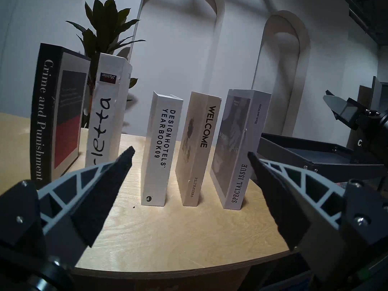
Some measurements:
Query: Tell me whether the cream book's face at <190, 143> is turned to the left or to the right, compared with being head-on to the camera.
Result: To the left.
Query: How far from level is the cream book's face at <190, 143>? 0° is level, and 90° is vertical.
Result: 89 deg.
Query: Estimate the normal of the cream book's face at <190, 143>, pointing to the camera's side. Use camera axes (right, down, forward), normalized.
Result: (-0.95, -0.13, -0.27)
